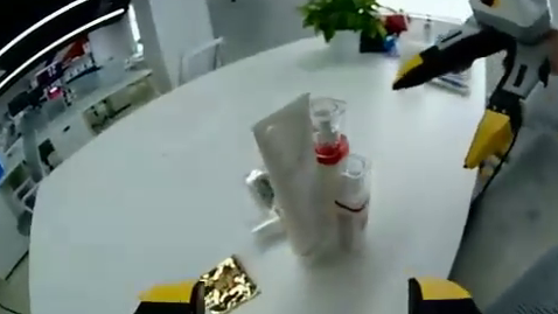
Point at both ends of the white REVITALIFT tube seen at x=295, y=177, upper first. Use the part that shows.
x=278, y=99 and x=312, y=256
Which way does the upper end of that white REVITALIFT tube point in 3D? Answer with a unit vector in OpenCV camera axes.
x=-0.21, y=-0.84, z=-0.51
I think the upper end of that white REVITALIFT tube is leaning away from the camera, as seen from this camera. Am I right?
No
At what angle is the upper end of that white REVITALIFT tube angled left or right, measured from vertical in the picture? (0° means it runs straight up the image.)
Left by 12 deg
